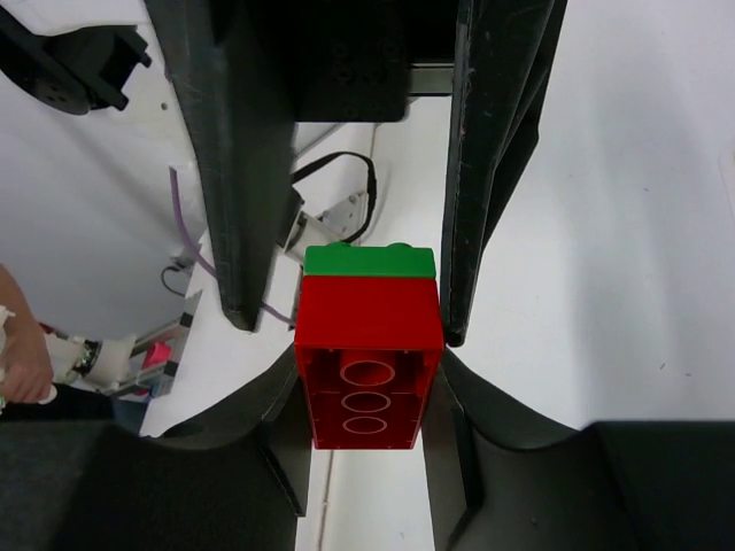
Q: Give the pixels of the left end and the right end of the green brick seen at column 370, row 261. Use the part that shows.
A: column 304, row 260 and column 436, row 262
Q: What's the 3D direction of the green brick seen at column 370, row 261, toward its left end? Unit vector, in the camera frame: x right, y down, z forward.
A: [-1.00, -0.02, -0.02]
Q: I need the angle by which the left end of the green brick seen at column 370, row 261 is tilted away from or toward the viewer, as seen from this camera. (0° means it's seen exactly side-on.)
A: 1 degree toward the viewer
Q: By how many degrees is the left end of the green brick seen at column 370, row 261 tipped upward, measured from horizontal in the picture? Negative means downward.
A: 1
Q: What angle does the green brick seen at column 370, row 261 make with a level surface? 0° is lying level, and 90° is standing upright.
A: 46 degrees
